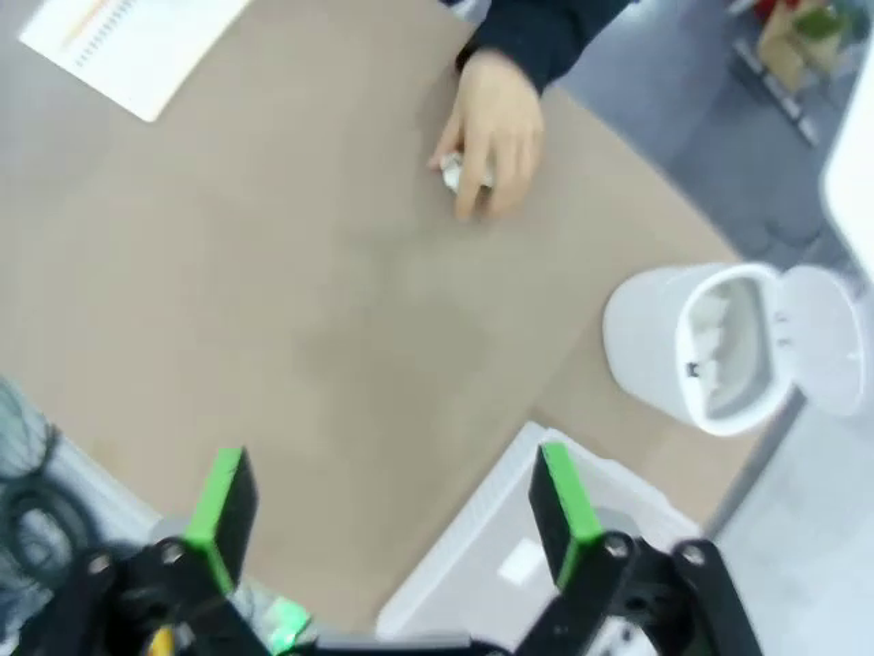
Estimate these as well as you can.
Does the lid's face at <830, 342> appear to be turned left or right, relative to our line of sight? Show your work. Normal (right, down, forward): x=-0.95, y=0.23, z=0.22
Result: Left.
